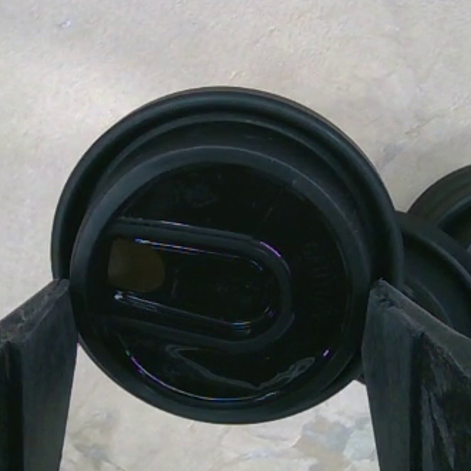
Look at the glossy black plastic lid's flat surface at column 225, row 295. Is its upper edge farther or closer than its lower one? Closer.
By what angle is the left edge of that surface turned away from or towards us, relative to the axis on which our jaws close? 7° away.
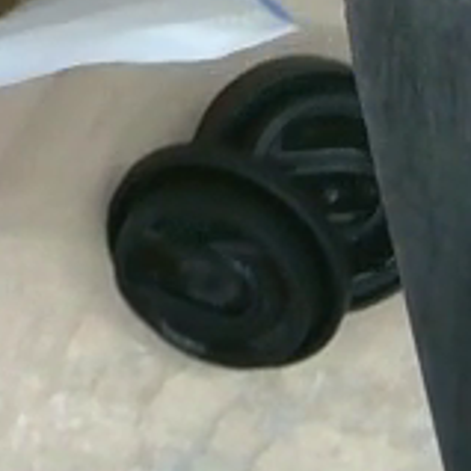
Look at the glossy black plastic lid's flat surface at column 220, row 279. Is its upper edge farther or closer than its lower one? Closer.
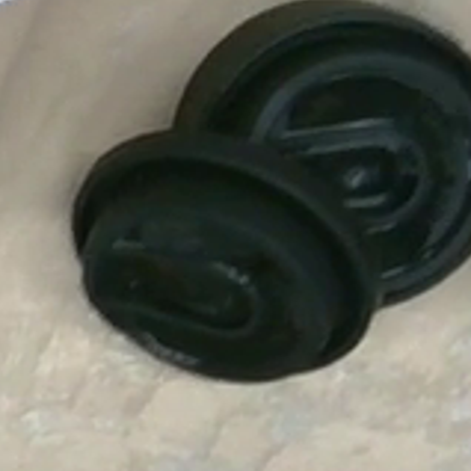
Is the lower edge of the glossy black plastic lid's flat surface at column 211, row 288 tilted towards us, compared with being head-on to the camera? No.
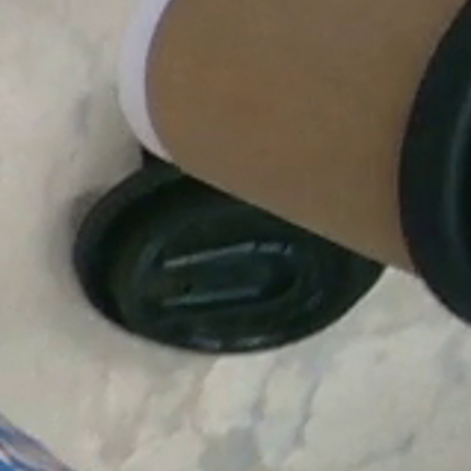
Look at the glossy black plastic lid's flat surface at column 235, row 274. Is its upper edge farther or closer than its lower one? Closer.
